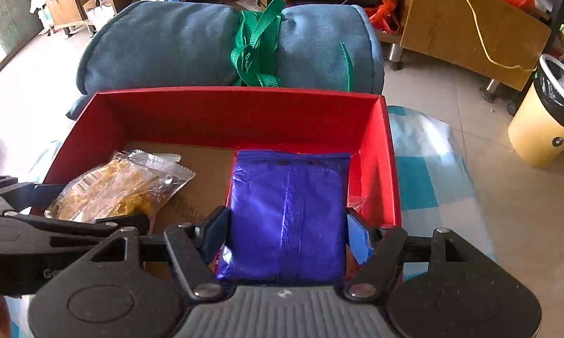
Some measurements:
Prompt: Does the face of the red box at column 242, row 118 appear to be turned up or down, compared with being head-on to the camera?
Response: Down

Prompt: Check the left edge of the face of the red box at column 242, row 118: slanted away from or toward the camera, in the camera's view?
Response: Away

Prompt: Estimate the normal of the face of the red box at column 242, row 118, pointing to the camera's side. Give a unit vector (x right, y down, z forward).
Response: x=-0.13, y=0.77, z=-0.63

